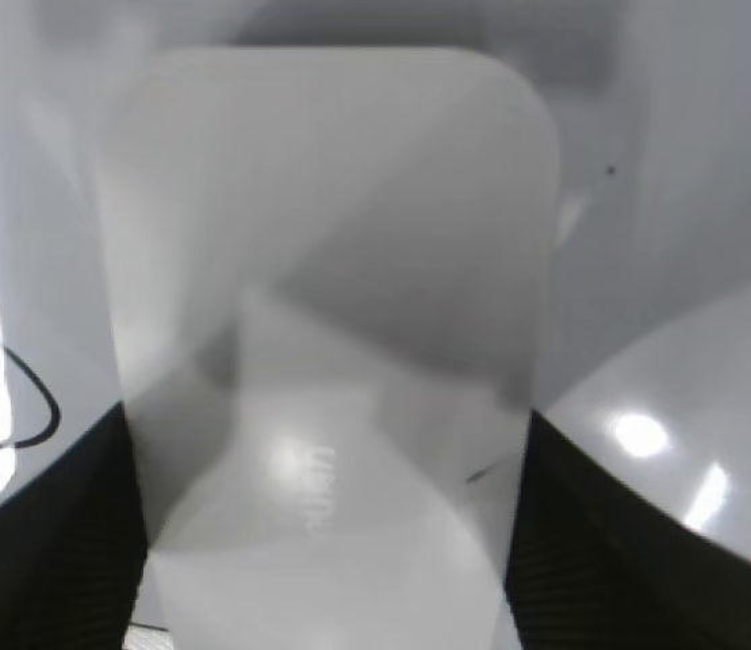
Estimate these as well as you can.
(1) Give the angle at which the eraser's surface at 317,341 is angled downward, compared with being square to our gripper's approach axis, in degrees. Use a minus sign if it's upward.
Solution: -3
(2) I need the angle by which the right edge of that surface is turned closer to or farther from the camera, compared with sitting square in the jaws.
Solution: closer to the camera by 6°
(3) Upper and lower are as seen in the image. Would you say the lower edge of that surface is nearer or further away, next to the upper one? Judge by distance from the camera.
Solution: further away
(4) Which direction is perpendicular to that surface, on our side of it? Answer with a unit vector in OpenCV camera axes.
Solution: [-0.01, 0.40, -0.92]
